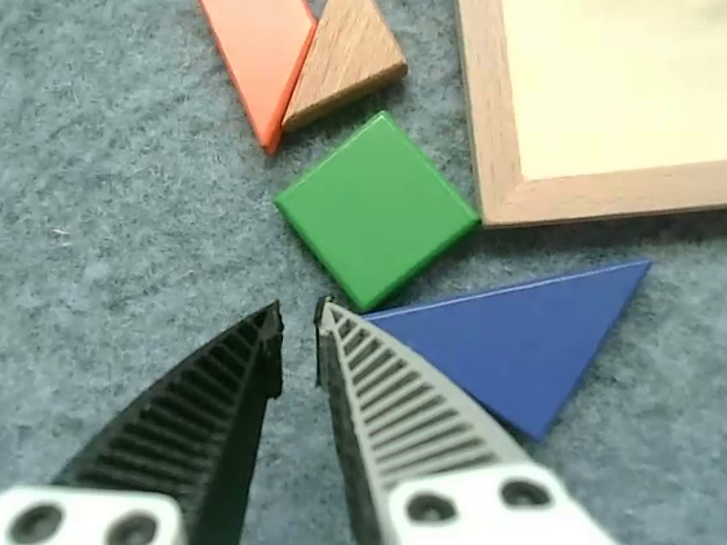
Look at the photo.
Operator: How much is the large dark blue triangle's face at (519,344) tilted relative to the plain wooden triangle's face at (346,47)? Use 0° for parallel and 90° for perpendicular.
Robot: 1°
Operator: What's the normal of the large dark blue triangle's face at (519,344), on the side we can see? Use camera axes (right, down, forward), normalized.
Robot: (-0.08, -0.09, -0.99)
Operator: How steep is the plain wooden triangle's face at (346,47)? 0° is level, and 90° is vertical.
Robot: 0°
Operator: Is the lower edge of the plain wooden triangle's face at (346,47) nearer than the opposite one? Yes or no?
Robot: Yes
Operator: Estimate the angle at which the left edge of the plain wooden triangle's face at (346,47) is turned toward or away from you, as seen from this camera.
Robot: Away from me by 8°
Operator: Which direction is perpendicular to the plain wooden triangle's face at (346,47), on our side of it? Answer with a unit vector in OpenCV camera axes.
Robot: (-0.09, -0.07, -0.99)
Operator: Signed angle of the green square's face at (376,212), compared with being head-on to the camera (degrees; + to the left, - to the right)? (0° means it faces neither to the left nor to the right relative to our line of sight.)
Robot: 3
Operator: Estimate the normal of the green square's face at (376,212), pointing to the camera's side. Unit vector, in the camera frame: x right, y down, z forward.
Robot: (-0.07, -0.07, -1.00)
